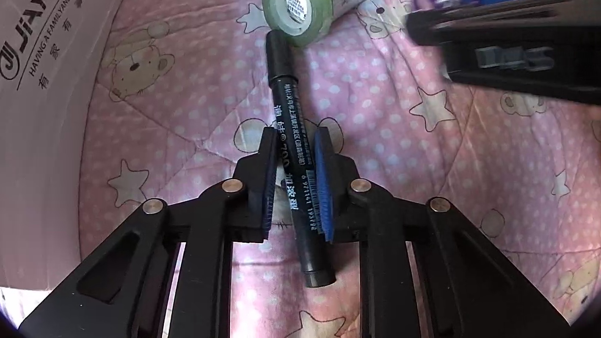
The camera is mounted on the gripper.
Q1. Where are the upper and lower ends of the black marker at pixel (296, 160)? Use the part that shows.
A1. (273, 30) and (321, 286)

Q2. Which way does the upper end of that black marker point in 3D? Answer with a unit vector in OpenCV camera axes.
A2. [-0.18, -0.97, 0.17]

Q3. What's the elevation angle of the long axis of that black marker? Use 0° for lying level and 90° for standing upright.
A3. 1°.

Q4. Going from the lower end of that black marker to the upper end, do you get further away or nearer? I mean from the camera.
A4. Further away.

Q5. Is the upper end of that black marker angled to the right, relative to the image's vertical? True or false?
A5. False.

